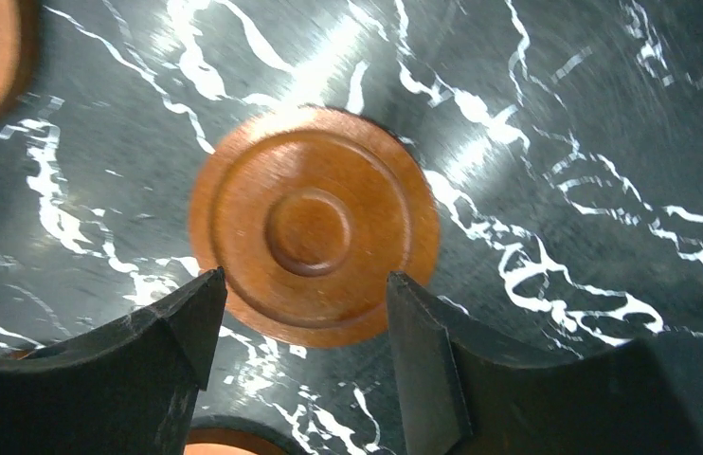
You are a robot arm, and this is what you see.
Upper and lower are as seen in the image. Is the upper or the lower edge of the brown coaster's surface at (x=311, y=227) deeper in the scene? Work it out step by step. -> Normal (right, down, forward): x=-0.01, y=0.27, z=-0.96
Result: The lower edge.
